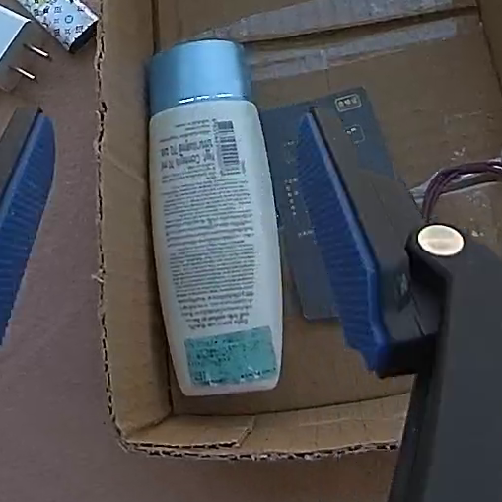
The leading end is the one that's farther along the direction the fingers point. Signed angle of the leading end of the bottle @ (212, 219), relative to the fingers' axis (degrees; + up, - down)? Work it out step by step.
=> Ends: upper (189, 41); lower (234, 394)
Axis, lower to upper (right, down, forward): [-0.15, -0.98, 0.13]
Fingers: [-0.11, -0.67, 0.74]
Result: 39
